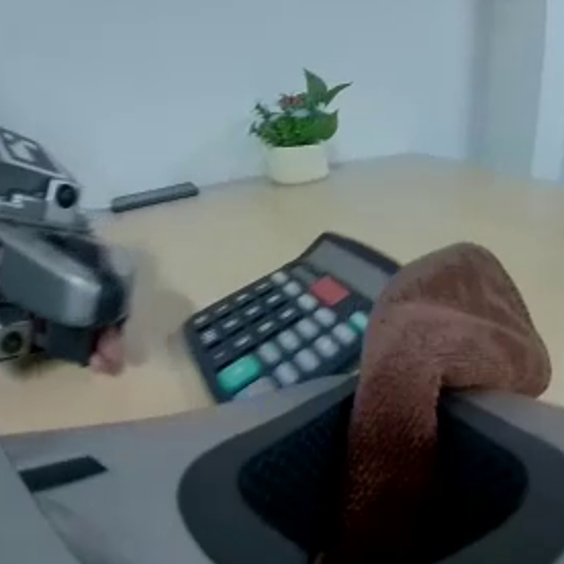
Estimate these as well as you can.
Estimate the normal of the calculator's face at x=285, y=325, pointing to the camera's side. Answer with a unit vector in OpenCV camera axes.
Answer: [-0.26, -0.75, -0.60]
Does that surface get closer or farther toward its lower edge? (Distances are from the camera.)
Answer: Closer
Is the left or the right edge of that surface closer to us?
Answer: Right
